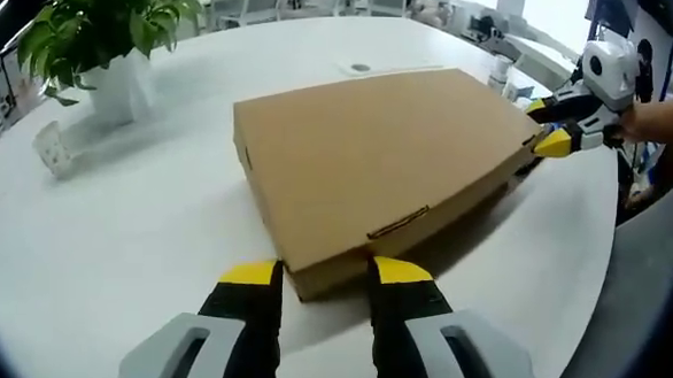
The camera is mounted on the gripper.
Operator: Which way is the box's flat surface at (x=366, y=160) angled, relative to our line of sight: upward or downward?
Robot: Up
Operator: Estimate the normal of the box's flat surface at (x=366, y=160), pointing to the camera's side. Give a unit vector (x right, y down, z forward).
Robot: (0.06, -0.63, -0.78)
